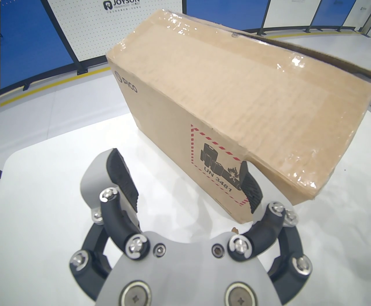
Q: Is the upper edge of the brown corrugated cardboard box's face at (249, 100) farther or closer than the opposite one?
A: Farther.
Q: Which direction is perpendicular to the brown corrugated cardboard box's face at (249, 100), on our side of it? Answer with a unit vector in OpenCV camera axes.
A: (-0.21, -0.33, -0.92)
